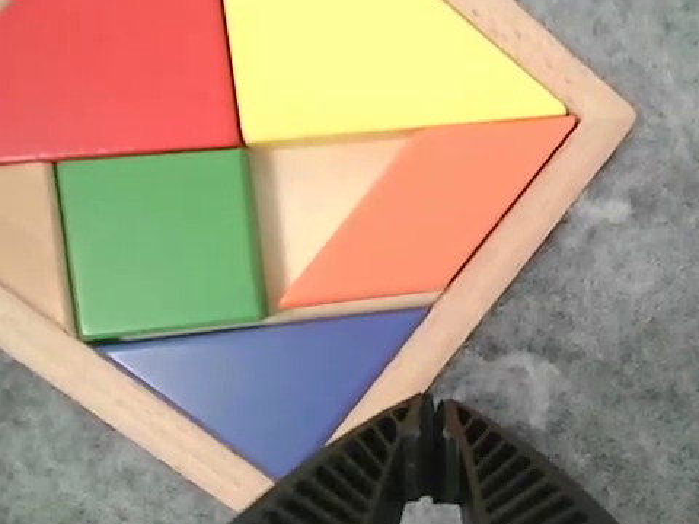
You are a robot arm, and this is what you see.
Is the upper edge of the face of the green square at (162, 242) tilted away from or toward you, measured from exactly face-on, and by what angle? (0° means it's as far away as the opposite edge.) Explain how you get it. Normal (right, down, forward): [-0.07, -0.05, -1.00]
Result: away by 4°
